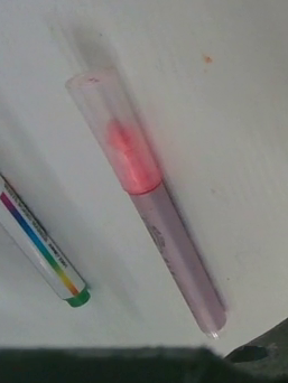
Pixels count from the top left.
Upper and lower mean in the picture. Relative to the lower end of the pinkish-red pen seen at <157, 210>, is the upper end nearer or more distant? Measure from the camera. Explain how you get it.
Ends: upper <86, 72>; lower <222, 333>
Axis, lower to upper (right, down, forward): x=-0.36, y=-0.78, z=-0.51
Result: Nearer
